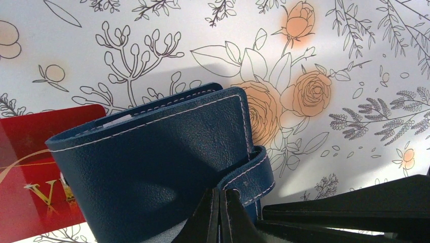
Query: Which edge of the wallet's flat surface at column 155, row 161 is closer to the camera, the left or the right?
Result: the left edge
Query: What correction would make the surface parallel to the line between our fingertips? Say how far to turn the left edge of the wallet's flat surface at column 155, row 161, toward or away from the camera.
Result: turn it 23 deg away from the camera
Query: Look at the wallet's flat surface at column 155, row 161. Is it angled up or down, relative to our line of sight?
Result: down
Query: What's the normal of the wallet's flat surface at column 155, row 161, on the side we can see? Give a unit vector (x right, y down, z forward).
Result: (0.38, 0.19, -0.91)
